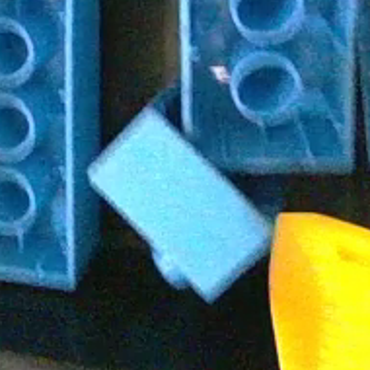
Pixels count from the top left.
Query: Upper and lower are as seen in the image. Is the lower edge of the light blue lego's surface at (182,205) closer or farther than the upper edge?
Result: farther
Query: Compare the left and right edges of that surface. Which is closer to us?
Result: right
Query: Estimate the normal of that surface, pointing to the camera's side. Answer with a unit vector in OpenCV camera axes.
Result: x=-0.15, y=0.30, z=-0.94
